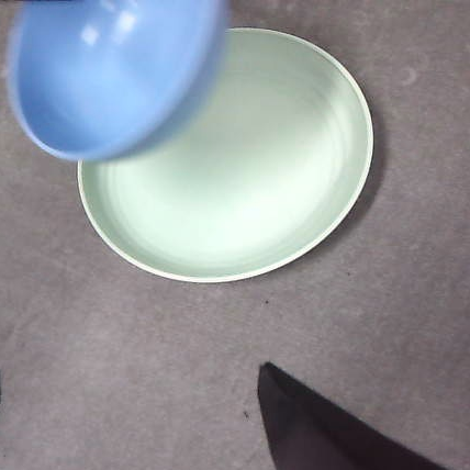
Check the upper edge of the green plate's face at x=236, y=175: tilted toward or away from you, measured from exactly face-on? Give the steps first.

Normal (right, down, forward): (-0.09, -0.40, -0.91)
Result: away from me

